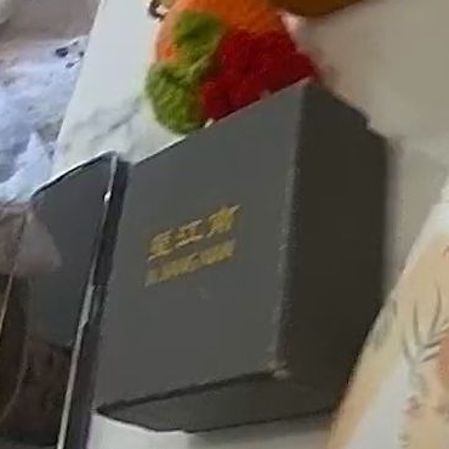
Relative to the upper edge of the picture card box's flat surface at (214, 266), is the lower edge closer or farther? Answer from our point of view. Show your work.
Normal (right, down, forward): [-0.75, -0.34, -0.57]
Result: Closer.
